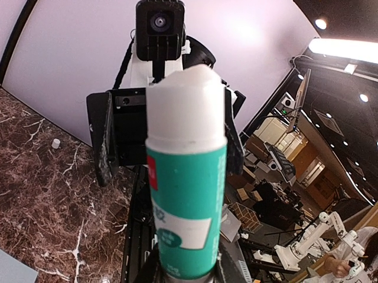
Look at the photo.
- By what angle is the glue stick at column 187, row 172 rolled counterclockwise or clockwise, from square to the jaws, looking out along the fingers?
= 0 degrees.
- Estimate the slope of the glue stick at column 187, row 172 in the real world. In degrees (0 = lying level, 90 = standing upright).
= 52 degrees.
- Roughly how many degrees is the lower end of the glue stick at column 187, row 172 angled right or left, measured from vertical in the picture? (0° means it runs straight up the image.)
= 1 degree right.
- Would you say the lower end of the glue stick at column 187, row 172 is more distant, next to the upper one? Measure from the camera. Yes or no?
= Yes.
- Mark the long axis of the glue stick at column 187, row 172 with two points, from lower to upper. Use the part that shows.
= column 190, row 279 and column 184, row 65
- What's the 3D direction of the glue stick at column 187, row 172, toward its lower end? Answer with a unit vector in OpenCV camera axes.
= x=0.02, y=0.96, z=0.28
